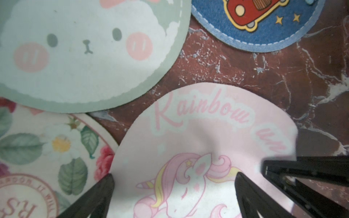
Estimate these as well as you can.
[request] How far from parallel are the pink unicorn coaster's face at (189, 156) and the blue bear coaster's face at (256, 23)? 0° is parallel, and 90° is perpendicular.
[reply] 1 deg
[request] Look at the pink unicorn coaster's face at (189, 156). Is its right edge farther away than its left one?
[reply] Yes
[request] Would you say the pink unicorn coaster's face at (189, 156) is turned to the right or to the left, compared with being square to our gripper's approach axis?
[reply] Right
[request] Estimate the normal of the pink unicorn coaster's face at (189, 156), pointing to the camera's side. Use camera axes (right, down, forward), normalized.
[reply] x=0.18, y=0.03, z=-0.98
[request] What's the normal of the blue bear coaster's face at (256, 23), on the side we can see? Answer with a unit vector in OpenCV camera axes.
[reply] x=0.16, y=0.02, z=-0.99
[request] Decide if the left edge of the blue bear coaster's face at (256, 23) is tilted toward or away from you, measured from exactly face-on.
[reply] Toward
